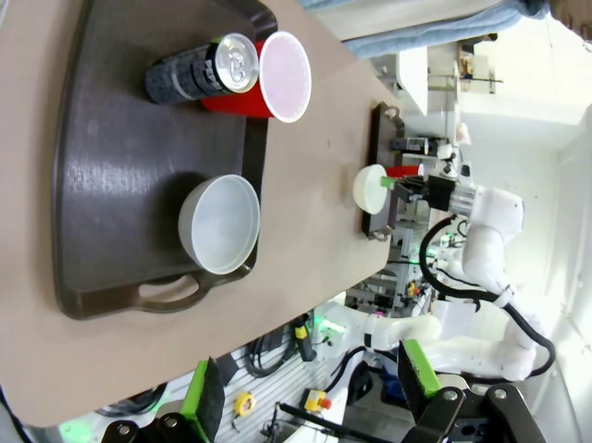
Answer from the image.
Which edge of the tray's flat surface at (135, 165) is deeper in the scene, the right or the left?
Right.
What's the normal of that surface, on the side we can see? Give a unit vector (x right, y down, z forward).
(0.86, 0.13, -0.50)
